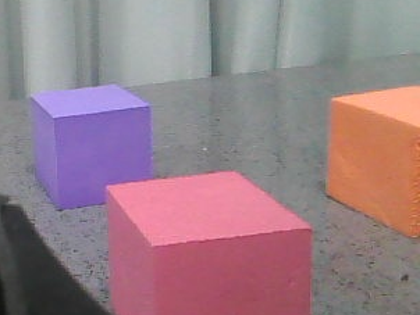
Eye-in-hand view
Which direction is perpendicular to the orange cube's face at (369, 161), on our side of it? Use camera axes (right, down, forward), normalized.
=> x=-0.87, y=0.19, z=-0.46
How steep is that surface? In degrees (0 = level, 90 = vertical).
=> 88°.
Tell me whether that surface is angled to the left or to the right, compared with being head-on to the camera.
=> Left.
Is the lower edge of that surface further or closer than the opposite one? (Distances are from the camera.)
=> Further.
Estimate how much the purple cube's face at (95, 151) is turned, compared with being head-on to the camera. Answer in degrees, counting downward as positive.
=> 19
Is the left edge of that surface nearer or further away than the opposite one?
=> Nearer.
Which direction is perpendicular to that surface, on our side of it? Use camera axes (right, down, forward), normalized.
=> x=0.44, y=0.32, z=-0.84
